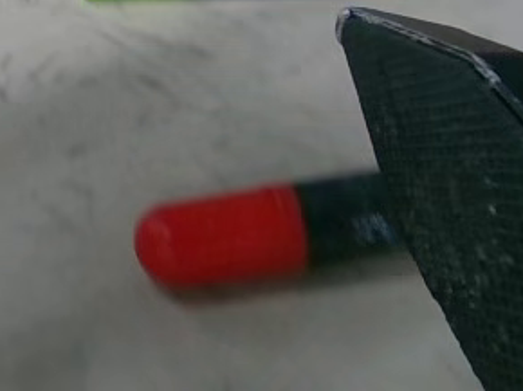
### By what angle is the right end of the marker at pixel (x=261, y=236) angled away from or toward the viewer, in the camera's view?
Away from the viewer by 14 degrees

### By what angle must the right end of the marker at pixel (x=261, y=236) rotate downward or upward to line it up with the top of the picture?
Turn it downward by 10 degrees

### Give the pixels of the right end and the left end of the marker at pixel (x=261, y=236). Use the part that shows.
(x=395, y=212) and (x=136, y=258)

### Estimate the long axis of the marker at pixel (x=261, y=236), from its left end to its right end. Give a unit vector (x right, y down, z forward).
x=0.95, y=-0.21, z=0.25

